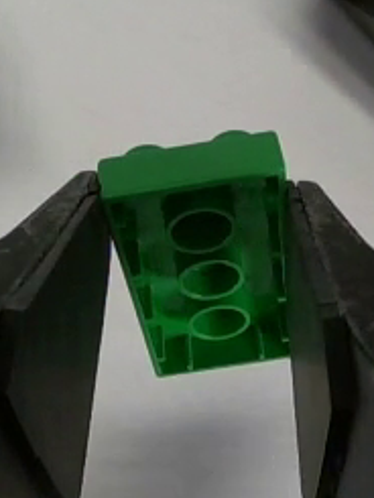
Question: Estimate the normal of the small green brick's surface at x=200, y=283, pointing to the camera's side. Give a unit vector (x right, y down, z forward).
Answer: x=0.13, y=0.75, z=-0.65

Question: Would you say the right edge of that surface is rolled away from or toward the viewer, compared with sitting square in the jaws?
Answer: away

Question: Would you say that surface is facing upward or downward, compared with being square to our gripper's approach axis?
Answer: up

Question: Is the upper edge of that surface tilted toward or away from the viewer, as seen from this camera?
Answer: toward

